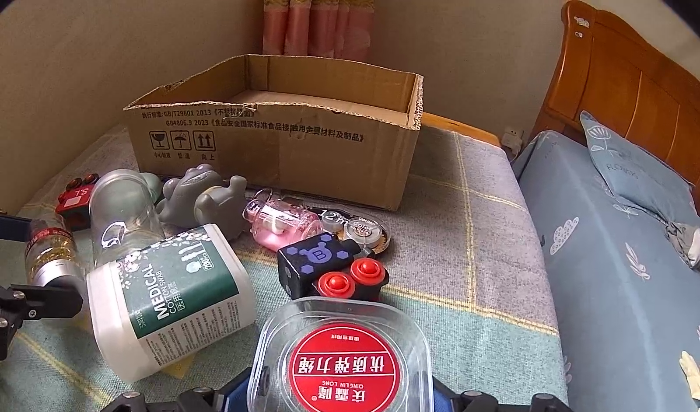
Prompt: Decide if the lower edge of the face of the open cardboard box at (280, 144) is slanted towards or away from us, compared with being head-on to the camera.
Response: Away

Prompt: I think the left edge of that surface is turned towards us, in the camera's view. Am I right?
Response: Nope

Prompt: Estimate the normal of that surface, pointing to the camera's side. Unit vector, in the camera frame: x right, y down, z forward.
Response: x=-0.17, y=0.56, z=-0.81

